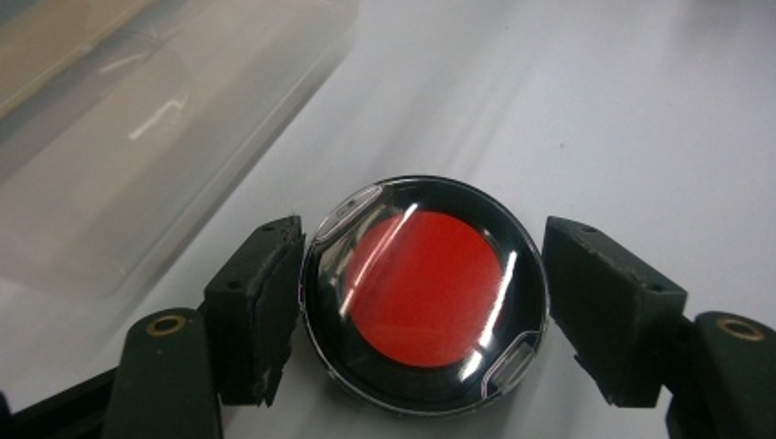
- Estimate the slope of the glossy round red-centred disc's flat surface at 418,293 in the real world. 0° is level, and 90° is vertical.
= 1 deg
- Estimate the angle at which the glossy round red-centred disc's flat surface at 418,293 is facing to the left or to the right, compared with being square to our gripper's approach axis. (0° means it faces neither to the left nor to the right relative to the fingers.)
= 1 deg right
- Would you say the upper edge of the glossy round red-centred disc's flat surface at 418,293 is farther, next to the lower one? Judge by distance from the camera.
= yes
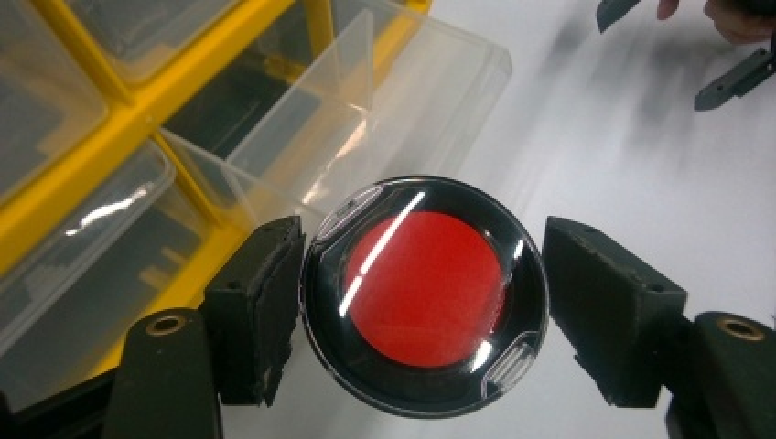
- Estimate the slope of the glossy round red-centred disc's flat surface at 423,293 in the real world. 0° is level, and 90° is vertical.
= 10 deg
